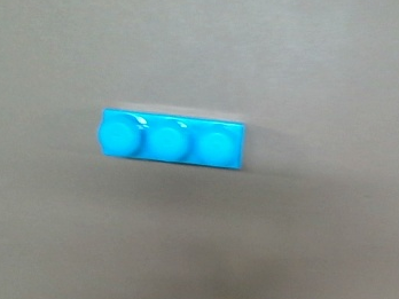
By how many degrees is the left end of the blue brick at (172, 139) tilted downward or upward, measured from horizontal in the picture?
7 degrees upward

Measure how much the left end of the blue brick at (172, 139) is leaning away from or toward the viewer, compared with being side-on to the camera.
8 degrees away from the viewer

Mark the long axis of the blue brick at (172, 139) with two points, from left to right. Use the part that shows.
(98, 130) and (243, 148)

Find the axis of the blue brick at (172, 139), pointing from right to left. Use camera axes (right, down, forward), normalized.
(-0.99, -0.11, 0.08)

